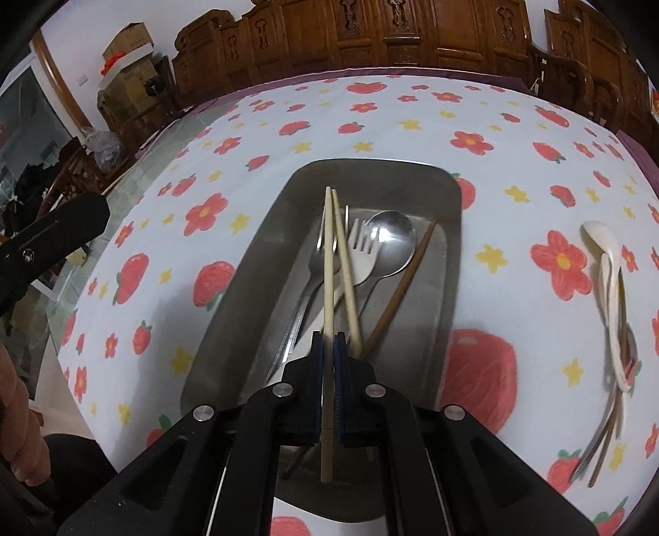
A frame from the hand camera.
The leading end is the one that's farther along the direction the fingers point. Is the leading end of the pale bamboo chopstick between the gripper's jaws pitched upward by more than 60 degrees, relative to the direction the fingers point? No
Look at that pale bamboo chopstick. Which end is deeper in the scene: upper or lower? The upper end
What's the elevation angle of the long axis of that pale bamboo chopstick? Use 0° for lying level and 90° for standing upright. 2 degrees
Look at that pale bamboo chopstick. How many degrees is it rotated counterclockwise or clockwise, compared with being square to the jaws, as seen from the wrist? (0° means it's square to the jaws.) 0 degrees
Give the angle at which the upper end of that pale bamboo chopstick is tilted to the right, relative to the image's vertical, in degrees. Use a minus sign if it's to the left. 0
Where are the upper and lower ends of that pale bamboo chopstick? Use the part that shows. (x=328, y=186) and (x=328, y=483)
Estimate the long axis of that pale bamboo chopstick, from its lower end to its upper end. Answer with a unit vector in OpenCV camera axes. x=0.00, y=-0.86, z=0.52
